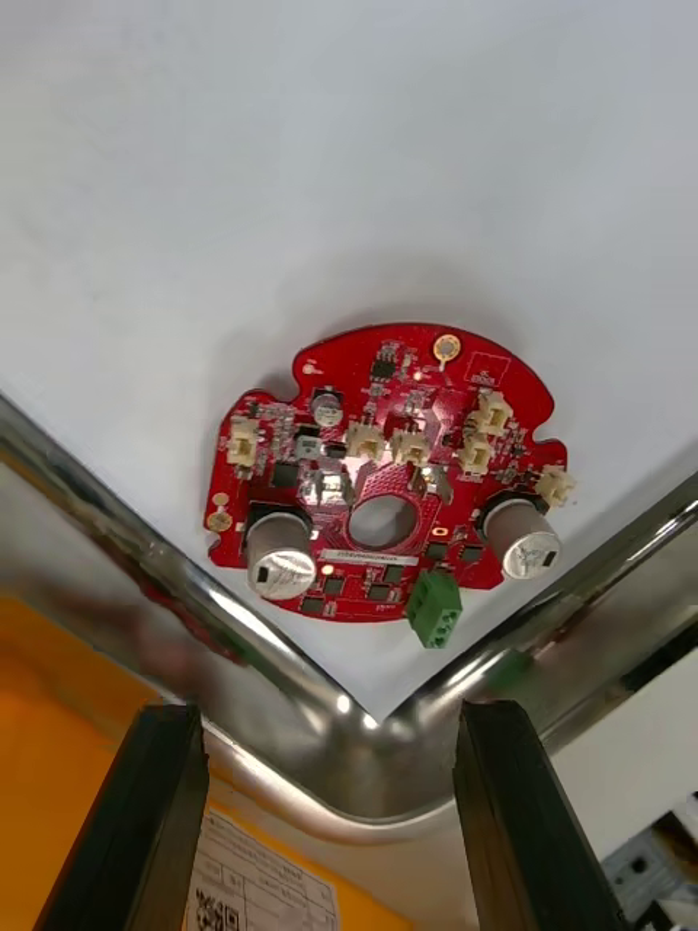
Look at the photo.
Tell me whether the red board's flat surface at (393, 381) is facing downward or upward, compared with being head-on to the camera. downward
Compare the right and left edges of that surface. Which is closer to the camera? the left edge
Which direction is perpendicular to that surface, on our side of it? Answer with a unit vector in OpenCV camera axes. [0.17, 0.54, -0.83]
